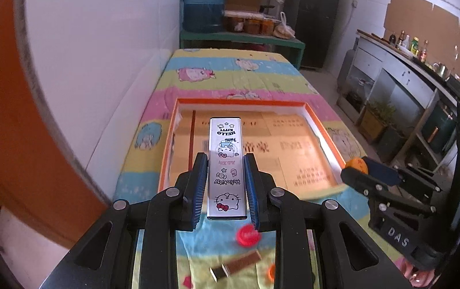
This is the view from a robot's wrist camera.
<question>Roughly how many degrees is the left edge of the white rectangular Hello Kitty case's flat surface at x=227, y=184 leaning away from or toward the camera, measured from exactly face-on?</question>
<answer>Toward the camera by 4°</answer>
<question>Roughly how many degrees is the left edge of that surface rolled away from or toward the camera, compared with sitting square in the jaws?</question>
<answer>Toward the camera by 3°</answer>
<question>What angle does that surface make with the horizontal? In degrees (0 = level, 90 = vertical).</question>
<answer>17°</answer>
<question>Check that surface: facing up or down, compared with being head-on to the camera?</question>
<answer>Up</answer>
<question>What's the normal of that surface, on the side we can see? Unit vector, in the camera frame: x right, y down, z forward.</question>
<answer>x=0.09, y=-0.42, z=-0.90</answer>
